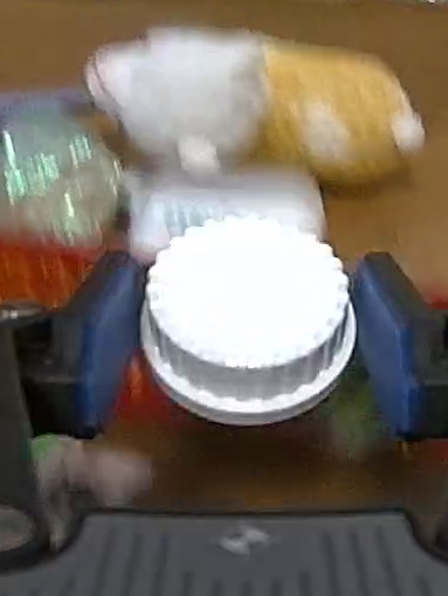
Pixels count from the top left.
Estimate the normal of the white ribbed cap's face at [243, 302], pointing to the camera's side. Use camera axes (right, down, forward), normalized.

x=-0.04, y=-0.59, z=-0.81

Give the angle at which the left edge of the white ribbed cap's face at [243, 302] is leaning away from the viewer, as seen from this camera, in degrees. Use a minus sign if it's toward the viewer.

1

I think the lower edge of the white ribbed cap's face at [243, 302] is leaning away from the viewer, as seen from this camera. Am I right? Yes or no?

No.

